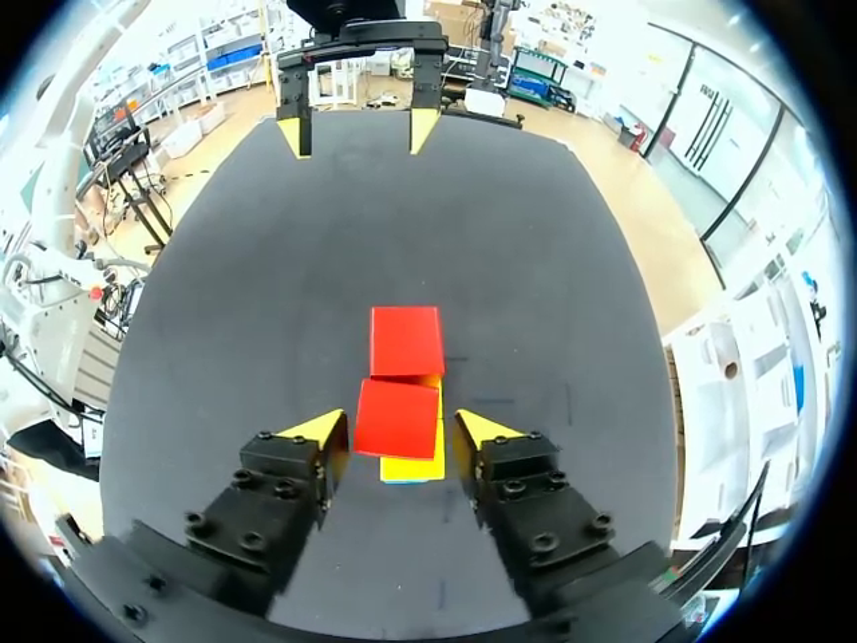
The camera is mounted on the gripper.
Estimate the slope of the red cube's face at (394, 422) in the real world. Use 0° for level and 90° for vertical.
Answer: 2 degrees
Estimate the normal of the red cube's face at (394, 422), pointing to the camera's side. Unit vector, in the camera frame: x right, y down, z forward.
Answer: (0.09, -0.43, -0.90)
